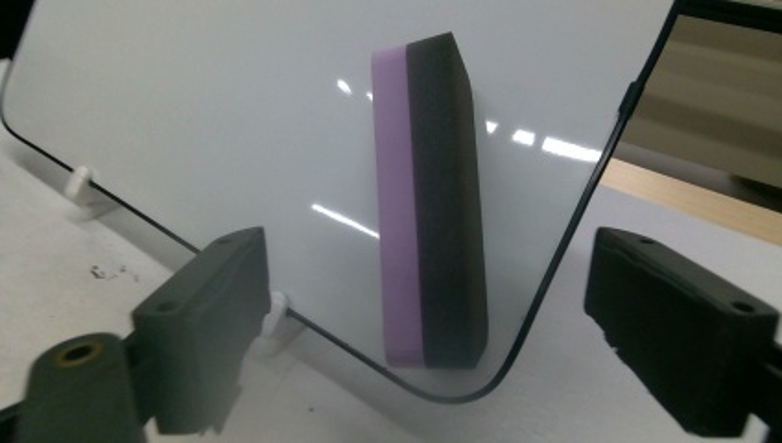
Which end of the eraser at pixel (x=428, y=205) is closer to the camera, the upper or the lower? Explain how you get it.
Ends: lower (x=437, y=368); upper (x=419, y=37)
Axis, upper to lower (right, down, forward): (0.04, 0.99, -0.13)
Result: Lower.
